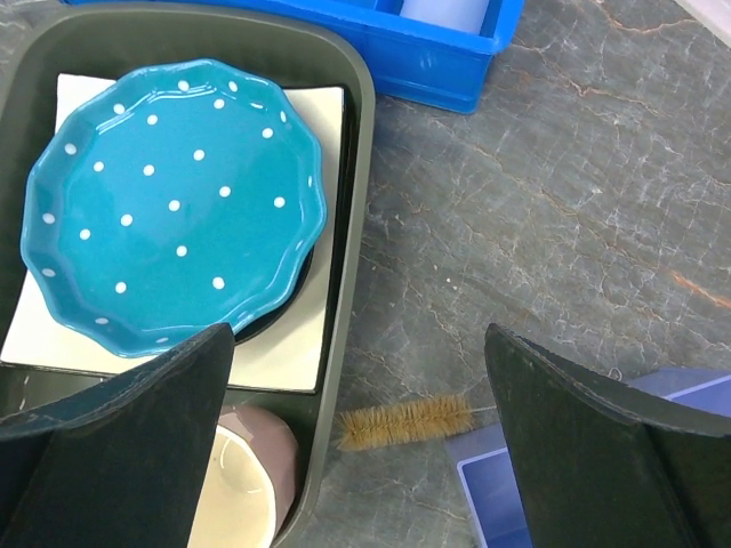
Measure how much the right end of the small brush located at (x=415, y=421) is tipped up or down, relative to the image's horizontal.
up by 10°
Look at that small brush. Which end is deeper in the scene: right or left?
right
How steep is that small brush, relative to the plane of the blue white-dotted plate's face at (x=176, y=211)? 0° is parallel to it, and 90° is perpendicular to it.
7°
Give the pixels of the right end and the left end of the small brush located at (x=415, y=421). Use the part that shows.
(x=495, y=407) and (x=336, y=435)
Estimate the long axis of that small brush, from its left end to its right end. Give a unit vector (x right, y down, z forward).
(0.99, -0.14, 0.09)
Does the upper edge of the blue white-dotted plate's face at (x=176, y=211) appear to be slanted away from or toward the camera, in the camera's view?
away
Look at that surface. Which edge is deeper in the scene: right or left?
left
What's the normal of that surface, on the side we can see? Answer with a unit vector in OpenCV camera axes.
(-0.07, -0.22, -0.97)
